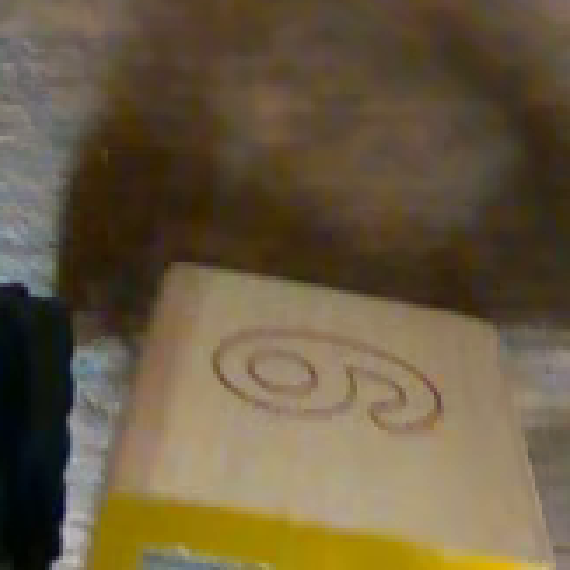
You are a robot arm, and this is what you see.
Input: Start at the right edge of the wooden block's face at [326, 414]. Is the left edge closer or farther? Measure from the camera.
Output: Closer.
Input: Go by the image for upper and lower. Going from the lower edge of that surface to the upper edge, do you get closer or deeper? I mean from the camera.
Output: Deeper.
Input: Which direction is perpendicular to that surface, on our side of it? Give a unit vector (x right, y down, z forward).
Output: (0.17, -0.85, -0.50)
